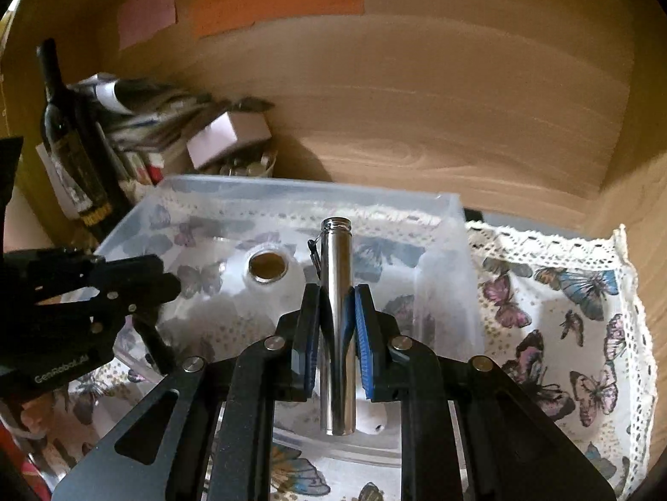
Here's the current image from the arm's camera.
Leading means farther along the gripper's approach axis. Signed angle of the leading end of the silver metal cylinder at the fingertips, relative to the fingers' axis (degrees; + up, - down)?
44
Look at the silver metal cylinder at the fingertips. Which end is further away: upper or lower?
the upper end
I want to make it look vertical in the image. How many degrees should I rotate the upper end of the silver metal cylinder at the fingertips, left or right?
turn it right by 1°
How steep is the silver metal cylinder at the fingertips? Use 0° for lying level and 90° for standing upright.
16°
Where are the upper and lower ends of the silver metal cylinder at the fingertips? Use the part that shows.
(335,217) and (338,435)
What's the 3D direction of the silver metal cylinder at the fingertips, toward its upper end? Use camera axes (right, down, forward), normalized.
[-0.01, -0.90, 0.44]
